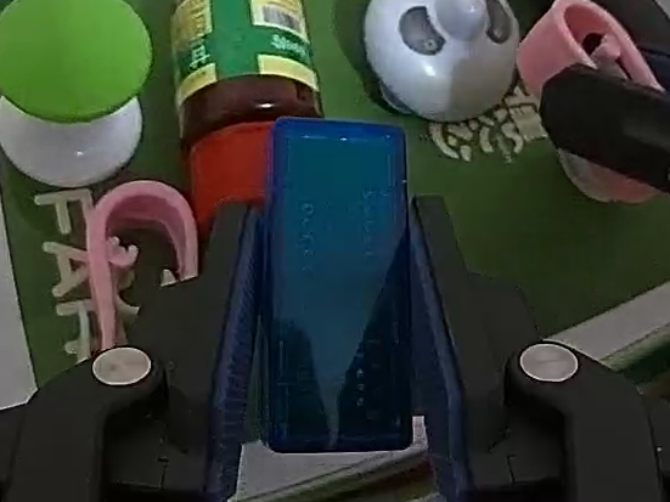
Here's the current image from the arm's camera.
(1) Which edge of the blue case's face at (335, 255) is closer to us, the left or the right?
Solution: the left edge
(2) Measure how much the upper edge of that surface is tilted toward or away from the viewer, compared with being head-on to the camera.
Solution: away from the viewer by 4°
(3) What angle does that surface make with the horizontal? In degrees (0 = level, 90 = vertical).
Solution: 19°
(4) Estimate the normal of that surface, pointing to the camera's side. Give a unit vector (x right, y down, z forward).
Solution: [0.18, -0.07, -0.98]
